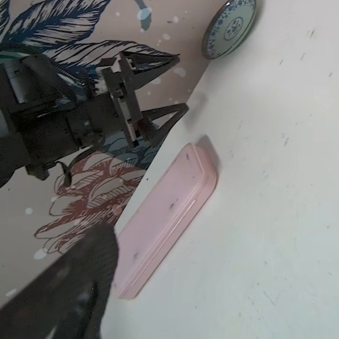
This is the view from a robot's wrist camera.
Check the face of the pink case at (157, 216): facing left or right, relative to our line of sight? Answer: Left
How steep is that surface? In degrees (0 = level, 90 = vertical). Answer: 1°
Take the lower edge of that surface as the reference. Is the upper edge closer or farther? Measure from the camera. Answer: Farther
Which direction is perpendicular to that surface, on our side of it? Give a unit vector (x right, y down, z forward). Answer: (-0.80, -0.32, -0.51)
